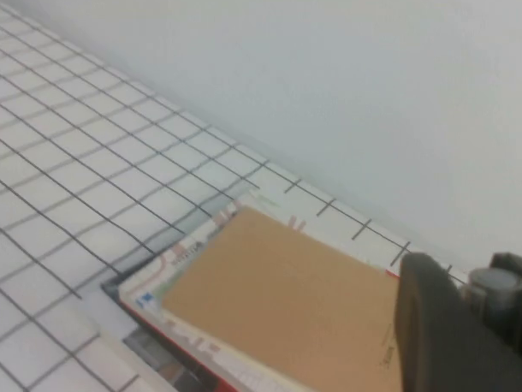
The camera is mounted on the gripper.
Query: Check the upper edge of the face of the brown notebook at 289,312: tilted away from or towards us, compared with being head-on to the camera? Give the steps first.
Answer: Normal (right, down, forward): x=0.17, y=-0.77, z=-0.61
Result: away
